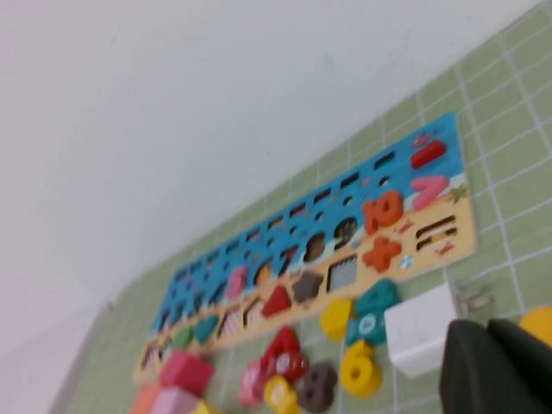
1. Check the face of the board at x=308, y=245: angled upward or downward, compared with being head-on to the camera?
Up.
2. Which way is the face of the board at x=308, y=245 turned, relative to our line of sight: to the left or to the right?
Left.
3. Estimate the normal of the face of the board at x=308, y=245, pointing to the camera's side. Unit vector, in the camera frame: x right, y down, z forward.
x=-0.70, y=-0.58, z=-0.43
